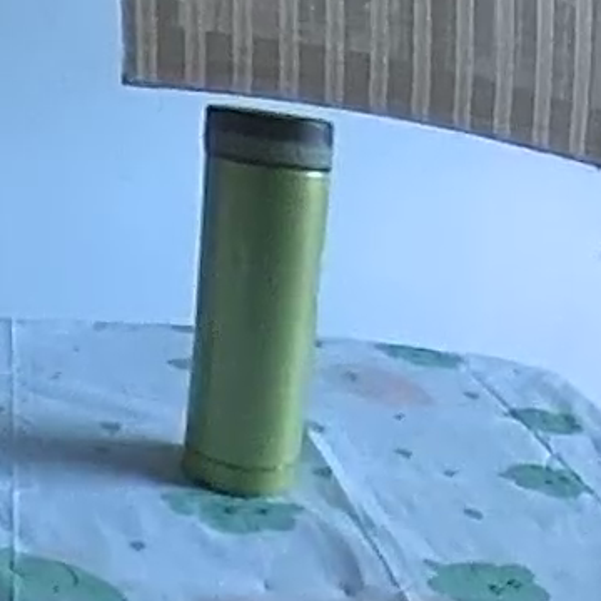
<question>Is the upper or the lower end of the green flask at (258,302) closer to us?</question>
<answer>The upper end</answer>
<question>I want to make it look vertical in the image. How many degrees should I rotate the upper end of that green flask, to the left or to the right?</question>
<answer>Turn it to the left by 4°</answer>
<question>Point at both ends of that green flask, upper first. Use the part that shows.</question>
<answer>(266,110) and (239,494)</answer>
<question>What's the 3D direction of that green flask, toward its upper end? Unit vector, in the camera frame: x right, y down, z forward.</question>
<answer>(0.12, -0.97, -0.23)</answer>
